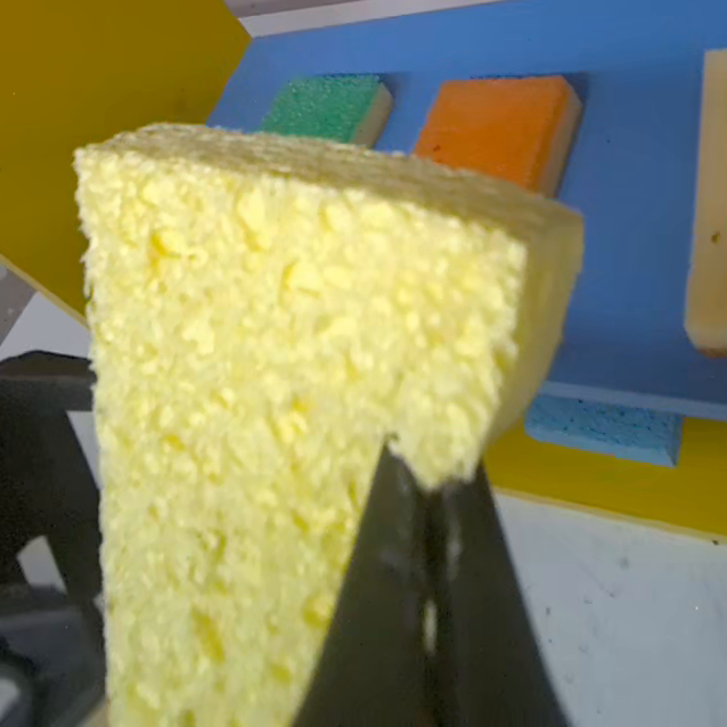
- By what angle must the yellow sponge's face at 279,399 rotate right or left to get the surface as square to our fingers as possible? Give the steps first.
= Normal (right, down, forward): (-0.59, 0.31, -0.75)
Fingers: (0.05, -0.75, 0.66)
Result: turn it 35° right
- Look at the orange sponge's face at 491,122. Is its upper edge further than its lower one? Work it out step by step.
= Normal (right, down, forward): (-0.51, -0.42, -0.75)
Result: yep
